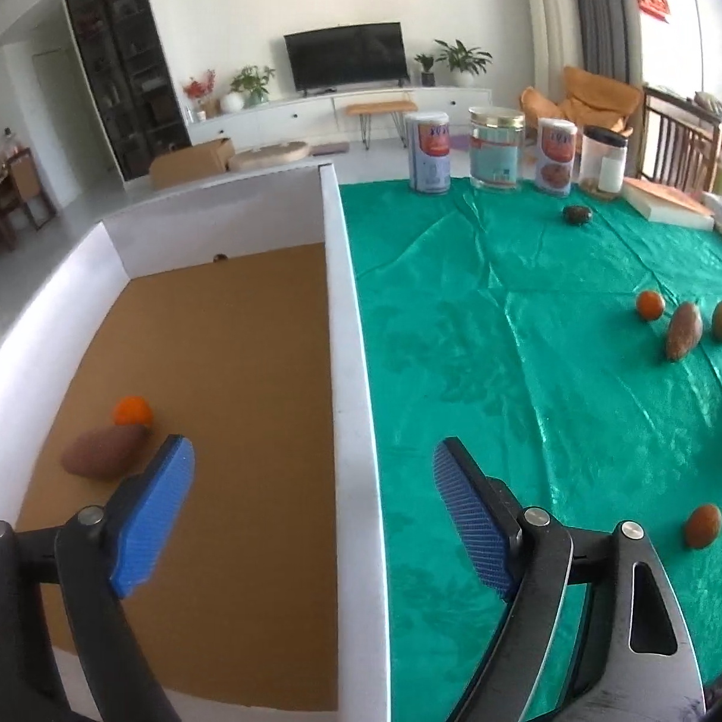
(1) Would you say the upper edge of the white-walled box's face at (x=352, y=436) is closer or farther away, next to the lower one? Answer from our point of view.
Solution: farther away
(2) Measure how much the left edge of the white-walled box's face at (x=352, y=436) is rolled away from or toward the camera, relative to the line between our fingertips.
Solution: 10 deg away from the camera
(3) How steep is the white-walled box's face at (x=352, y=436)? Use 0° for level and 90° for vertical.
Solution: 1 deg
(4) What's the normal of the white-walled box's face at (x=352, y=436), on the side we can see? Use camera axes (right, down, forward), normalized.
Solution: (-0.07, -0.66, -0.74)
